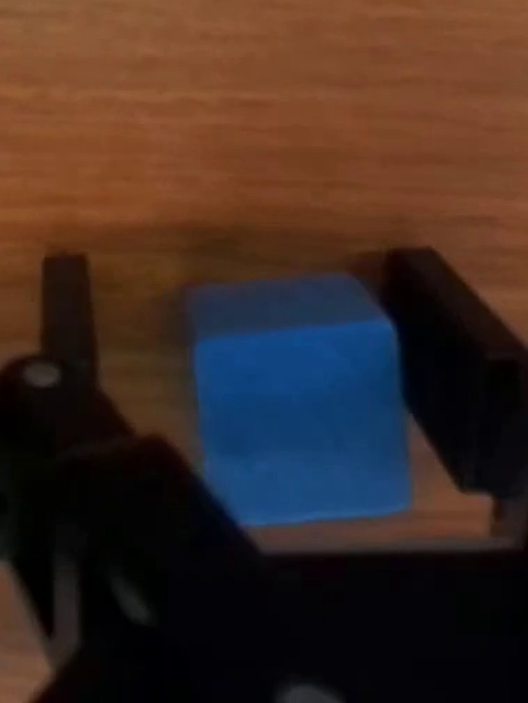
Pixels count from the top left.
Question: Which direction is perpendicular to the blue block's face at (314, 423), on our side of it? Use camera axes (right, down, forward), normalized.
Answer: [0.16, 0.23, -0.96]

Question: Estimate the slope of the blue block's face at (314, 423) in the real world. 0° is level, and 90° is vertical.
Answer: 5 deg

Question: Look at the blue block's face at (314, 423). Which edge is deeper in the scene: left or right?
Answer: Right

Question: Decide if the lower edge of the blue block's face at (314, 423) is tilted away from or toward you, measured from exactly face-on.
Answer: Away

